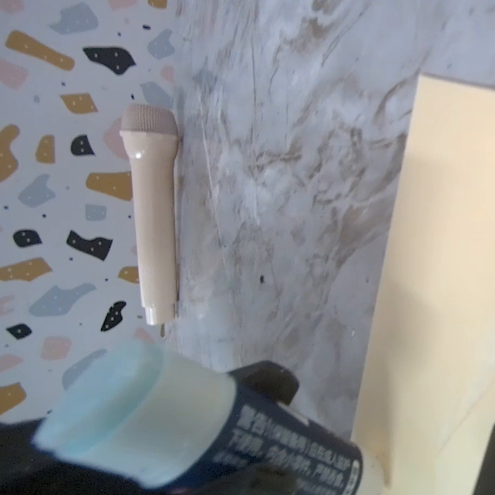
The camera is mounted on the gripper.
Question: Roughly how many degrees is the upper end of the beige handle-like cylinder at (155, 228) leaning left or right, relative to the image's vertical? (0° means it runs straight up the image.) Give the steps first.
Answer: Ends: upper (149, 131); lower (161, 323)
Result: 4° left

